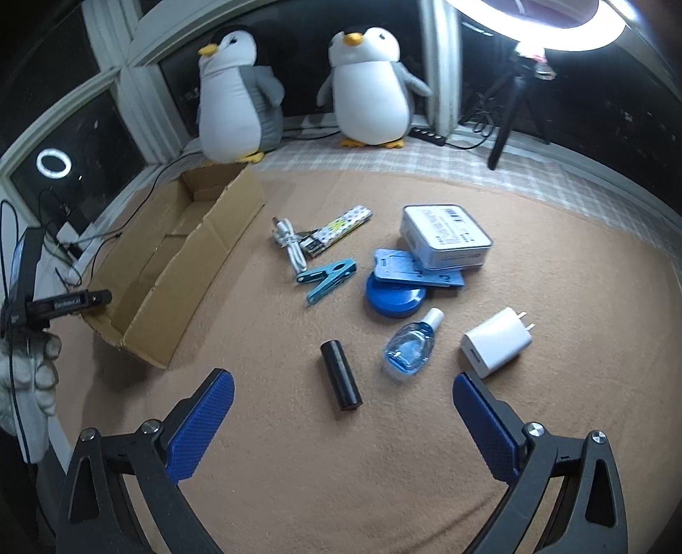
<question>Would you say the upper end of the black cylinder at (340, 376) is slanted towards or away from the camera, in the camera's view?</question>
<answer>away from the camera</answer>
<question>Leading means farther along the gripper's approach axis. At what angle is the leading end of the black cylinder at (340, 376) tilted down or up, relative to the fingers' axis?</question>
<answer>up by 42°</answer>
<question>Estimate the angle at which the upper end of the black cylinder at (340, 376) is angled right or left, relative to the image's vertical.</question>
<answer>left by 18°</answer>
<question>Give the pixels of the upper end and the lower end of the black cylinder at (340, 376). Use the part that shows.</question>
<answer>(329, 341) and (352, 410)</answer>
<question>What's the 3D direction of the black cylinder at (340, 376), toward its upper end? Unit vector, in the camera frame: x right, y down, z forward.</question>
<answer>(-0.29, -0.76, 0.58)</answer>
